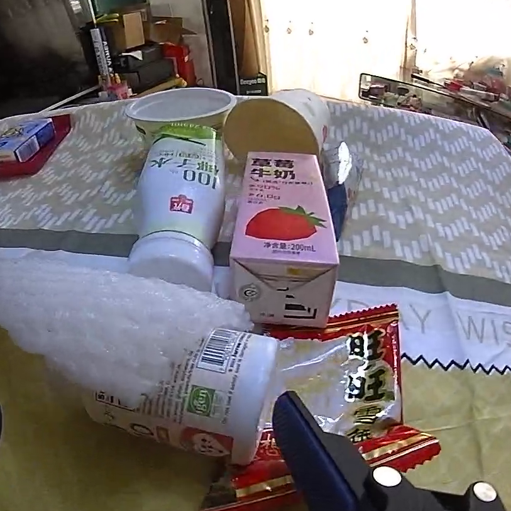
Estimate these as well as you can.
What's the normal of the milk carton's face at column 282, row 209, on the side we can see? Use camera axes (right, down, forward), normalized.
(0.02, -0.81, -0.59)
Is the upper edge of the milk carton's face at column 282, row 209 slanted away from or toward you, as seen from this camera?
Away
